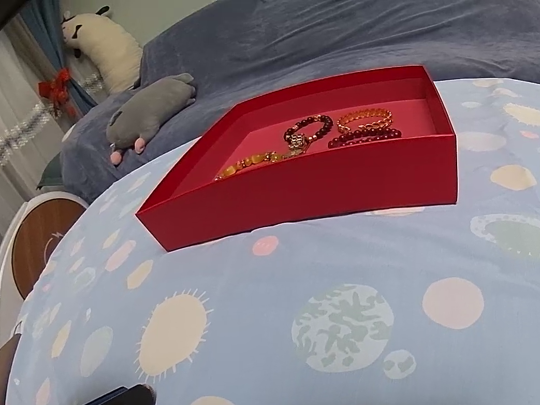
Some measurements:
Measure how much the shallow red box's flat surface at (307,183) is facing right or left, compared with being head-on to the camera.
12 degrees left.

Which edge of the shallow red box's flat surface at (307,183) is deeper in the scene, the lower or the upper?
Lower.

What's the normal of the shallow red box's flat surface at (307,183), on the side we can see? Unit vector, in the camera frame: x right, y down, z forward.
(-0.25, 0.60, -0.76)

